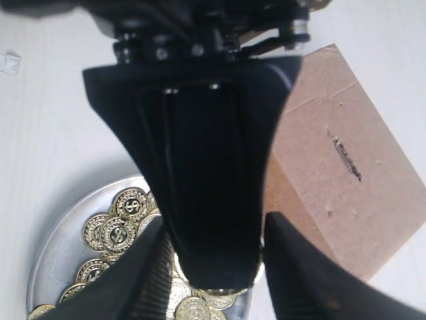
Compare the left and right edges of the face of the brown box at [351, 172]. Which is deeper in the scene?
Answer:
right
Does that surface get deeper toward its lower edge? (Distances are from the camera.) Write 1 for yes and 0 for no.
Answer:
0
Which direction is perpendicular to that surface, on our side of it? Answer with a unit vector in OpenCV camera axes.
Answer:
x=0.32, y=-0.21, z=-0.92
